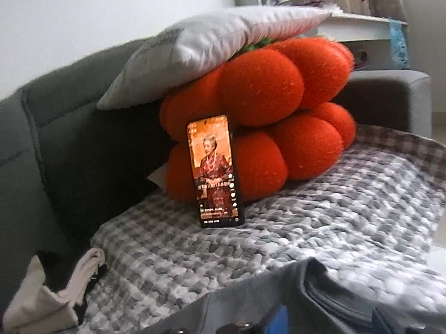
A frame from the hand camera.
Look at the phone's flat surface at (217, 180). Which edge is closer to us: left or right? the right edge
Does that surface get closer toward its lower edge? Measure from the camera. no
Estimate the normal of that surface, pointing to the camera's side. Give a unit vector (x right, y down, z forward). [-0.39, 0.12, -0.91]
